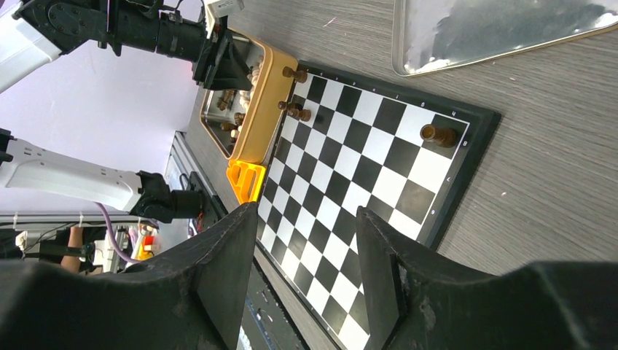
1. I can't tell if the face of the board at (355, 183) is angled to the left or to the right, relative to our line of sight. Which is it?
left
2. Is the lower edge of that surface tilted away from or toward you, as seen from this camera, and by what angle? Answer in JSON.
{"direction": "toward", "degrees": 5}
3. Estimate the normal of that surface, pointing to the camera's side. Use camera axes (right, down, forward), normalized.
[-0.77, -0.08, -0.64]
